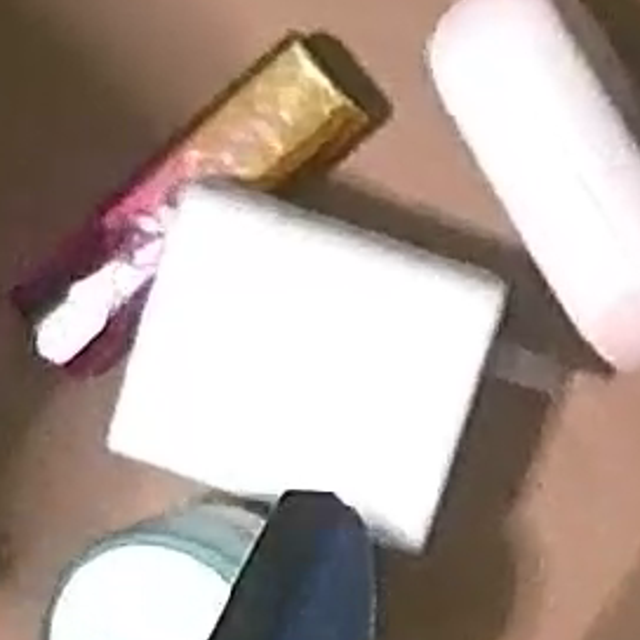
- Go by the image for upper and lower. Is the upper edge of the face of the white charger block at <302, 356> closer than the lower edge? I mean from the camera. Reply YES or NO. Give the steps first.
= Normal (right, down, forward): (-0.15, 0.13, -0.98)
Result: YES
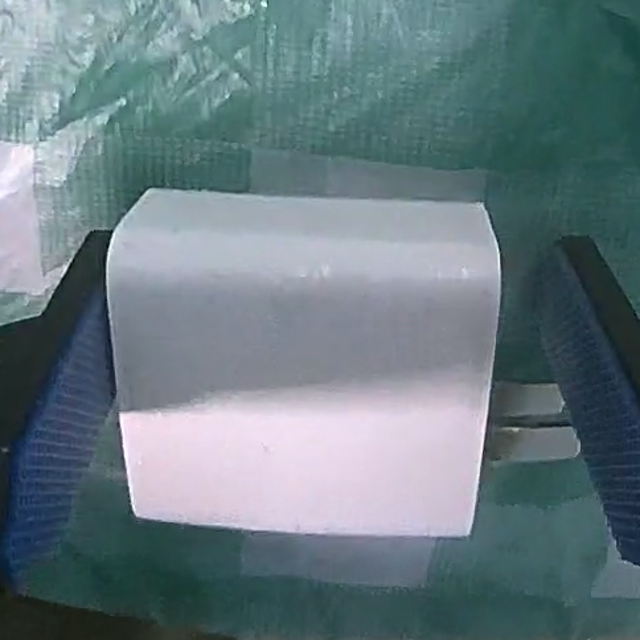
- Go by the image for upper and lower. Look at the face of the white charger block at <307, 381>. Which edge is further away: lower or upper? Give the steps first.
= Normal (right, down, forward): (-0.03, 0.47, -0.88)
Result: lower
